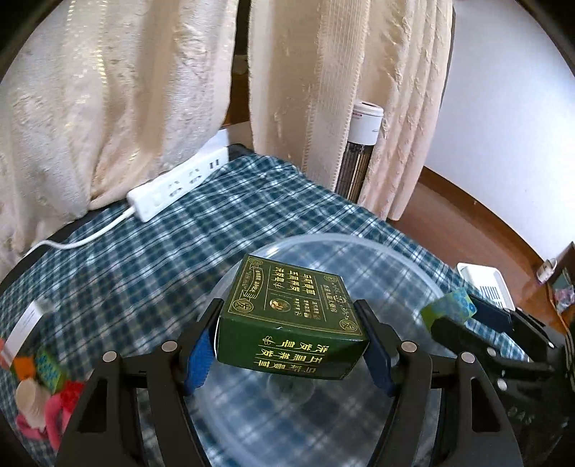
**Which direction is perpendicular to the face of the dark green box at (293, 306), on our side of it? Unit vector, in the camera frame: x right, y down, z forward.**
[0.23, -0.93, -0.30]

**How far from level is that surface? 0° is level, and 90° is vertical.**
28°

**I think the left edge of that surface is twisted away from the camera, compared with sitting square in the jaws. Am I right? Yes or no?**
No

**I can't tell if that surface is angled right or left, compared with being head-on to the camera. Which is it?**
Right

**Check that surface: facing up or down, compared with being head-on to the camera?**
Up

